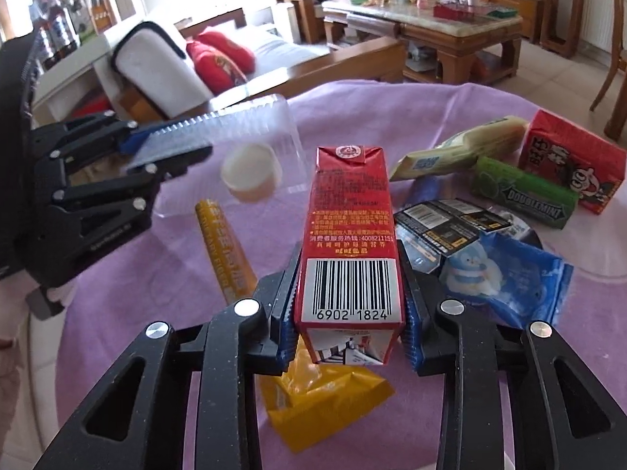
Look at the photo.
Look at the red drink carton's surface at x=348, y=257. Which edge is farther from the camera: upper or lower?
The upper edge
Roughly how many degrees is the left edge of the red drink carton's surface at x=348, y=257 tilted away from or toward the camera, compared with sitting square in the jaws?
Away from the camera by 5 degrees
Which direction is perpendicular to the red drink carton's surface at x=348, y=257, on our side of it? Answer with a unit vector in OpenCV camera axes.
[-0.16, -0.53, -0.84]
